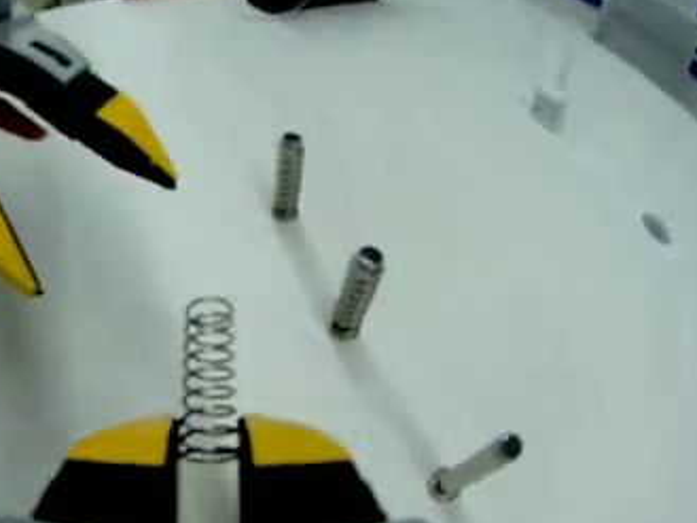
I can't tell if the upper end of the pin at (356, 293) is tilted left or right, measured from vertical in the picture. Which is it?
Right

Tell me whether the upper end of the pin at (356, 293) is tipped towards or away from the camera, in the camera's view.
Towards the camera

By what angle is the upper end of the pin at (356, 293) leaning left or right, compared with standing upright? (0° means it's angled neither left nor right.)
0°

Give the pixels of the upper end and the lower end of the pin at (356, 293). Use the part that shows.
(373, 247) and (338, 338)

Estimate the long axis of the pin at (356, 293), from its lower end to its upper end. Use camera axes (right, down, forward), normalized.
[0.21, -0.65, -0.73]

